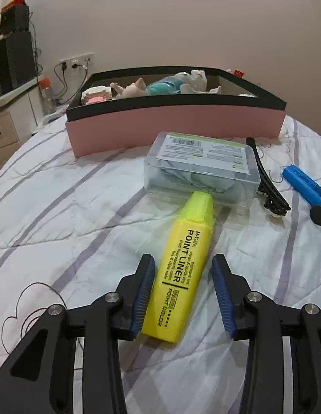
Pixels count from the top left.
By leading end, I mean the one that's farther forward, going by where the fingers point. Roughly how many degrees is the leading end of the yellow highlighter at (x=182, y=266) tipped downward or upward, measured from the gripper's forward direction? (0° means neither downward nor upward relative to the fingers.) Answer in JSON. {"direction": "up", "degrees": 41}
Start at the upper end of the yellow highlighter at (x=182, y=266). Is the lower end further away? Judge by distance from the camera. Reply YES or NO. NO
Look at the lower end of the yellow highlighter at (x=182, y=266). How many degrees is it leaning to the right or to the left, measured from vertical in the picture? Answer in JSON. {"direction": "left", "degrees": 17}
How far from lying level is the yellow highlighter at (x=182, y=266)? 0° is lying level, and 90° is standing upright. 8°
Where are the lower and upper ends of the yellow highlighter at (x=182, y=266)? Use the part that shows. (x=159, y=339) and (x=203, y=192)
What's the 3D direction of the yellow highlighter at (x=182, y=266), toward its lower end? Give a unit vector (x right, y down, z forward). (-0.33, 0.80, -0.51)
